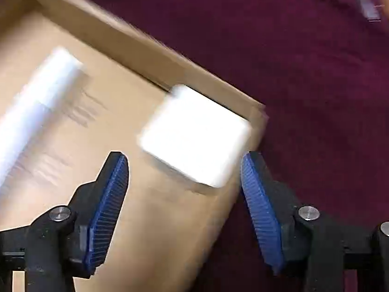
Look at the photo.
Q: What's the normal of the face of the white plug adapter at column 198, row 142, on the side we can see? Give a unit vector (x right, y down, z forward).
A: [0.17, -0.30, -0.94]
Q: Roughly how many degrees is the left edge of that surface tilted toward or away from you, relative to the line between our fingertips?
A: toward me by 8°
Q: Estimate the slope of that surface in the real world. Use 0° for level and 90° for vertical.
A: 2°
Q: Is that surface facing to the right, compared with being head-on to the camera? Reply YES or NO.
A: YES
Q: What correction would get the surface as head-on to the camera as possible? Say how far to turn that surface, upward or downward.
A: turn it downward by 19°
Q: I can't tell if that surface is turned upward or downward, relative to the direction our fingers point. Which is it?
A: upward
